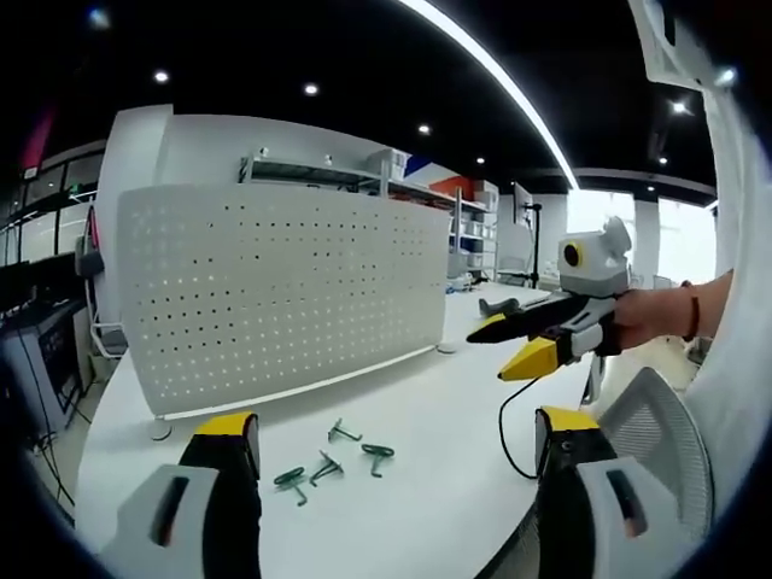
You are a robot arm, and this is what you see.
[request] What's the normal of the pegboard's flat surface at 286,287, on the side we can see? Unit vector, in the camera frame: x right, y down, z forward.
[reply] [0.63, 0.15, -0.76]
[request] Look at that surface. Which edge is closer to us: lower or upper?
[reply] The upper edge.
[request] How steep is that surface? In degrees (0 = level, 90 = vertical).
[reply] 90 degrees.
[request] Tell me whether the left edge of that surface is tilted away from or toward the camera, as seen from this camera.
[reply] Toward the camera.
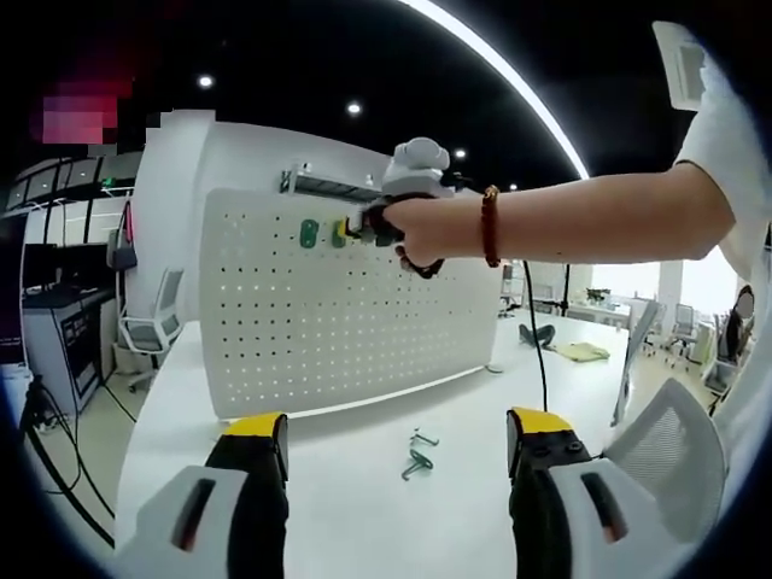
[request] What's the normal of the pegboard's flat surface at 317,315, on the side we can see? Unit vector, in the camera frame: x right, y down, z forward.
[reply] [0.55, 0.13, -0.83]
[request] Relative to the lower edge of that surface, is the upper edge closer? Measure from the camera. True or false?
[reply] True.
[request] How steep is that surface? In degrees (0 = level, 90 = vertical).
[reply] 90 degrees.
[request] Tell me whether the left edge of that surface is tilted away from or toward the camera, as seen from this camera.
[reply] Toward the camera.
